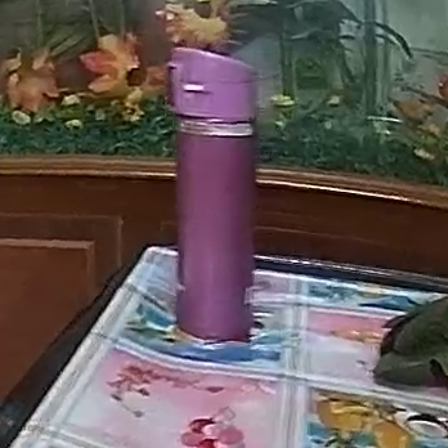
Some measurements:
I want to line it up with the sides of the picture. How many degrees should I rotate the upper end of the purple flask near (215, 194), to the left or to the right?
Turn it to the right by 1°

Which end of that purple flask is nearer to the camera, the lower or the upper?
The upper end

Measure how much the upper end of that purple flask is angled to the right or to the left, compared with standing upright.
To the left by 4°

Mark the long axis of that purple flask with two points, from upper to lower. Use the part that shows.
(210, 48) and (213, 341)

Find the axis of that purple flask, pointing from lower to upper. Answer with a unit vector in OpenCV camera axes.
x=0.03, y=-0.97, z=-0.26

